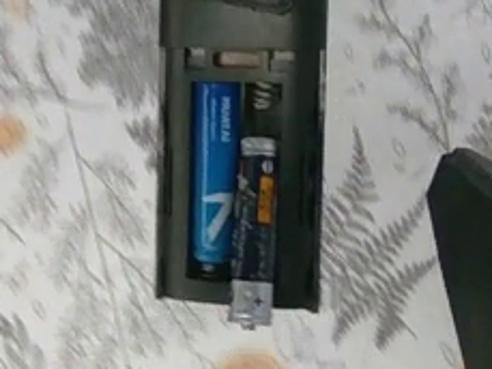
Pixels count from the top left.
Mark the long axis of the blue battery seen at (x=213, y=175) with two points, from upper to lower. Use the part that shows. (x=218, y=82) and (x=208, y=271)
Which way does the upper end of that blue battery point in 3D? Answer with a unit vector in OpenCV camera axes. (0.06, -0.99, -0.15)
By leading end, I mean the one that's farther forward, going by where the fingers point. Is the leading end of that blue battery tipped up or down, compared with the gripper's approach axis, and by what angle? up by 41°
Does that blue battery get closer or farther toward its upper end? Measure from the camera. closer
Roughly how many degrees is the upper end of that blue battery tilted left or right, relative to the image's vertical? right by 3°
